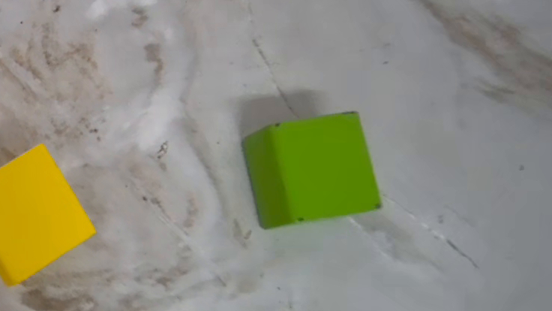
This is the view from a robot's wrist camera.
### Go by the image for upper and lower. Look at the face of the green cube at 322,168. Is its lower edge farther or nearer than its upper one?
nearer

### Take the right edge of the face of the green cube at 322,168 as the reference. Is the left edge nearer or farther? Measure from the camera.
nearer

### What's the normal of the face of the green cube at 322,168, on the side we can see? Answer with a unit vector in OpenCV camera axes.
x=0.55, y=-0.24, z=-0.80

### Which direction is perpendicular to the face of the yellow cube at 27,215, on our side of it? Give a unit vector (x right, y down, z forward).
x=0.56, y=-0.24, z=-0.79

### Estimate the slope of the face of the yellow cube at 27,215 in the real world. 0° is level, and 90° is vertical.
1 degree

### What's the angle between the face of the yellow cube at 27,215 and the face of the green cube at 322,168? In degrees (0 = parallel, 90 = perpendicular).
0 degrees

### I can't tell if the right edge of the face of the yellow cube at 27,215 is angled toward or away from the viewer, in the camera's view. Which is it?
away from the viewer

